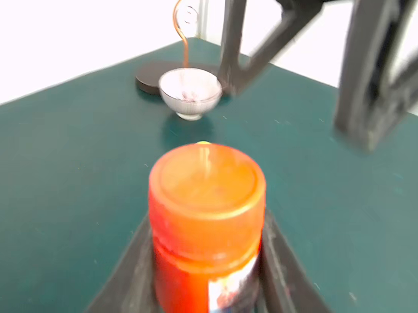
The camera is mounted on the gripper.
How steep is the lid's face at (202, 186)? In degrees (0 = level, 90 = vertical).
6 degrees
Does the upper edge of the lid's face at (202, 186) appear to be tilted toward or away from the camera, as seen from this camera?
away
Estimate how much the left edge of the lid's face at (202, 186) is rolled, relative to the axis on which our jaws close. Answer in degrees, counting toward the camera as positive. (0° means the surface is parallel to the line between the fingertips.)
3
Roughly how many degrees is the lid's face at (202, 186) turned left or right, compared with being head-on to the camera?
right by 2 degrees
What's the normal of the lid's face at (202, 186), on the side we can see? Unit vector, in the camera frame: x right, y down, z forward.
(0.04, -0.78, -0.63)
